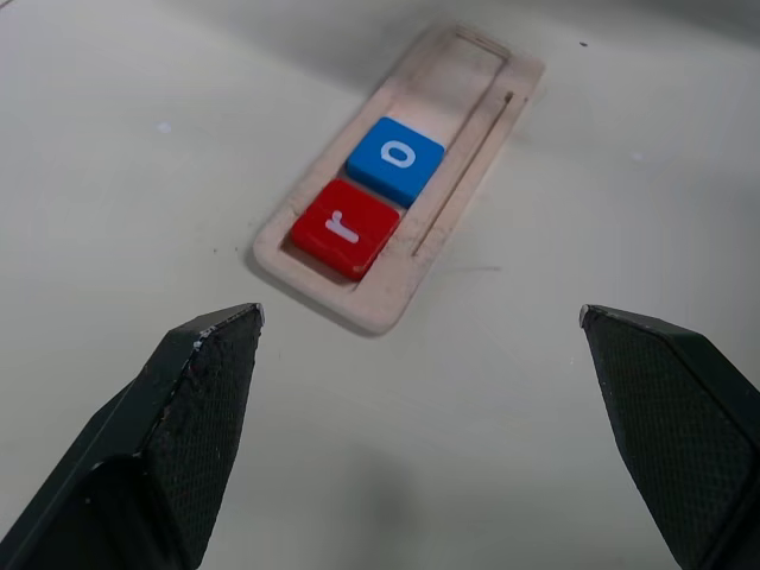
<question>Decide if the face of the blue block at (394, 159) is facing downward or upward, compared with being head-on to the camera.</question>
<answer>up</answer>
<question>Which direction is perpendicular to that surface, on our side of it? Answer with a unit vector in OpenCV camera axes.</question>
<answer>x=0.15, y=-0.39, z=-0.91</answer>
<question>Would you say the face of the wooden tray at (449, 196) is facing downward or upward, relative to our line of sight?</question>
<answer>up</answer>
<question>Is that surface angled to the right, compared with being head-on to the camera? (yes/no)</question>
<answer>yes</answer>
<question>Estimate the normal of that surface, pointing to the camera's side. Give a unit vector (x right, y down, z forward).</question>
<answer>x=0.15, y=-0.40, z=-0.91</answer>
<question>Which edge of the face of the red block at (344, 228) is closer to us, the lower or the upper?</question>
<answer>lower</answer>
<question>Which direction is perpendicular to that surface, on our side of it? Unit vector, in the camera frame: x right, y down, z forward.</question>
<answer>x=0.19, y=-0.41, z=-0.89</answer>
